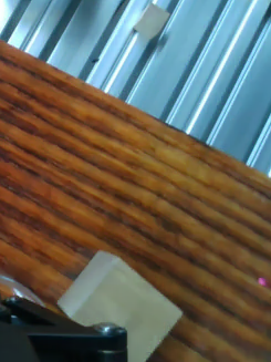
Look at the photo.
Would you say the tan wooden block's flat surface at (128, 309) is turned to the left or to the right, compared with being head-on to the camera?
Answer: right
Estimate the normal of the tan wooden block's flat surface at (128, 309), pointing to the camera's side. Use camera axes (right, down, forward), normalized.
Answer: (0.31, -0.08, -0.95)
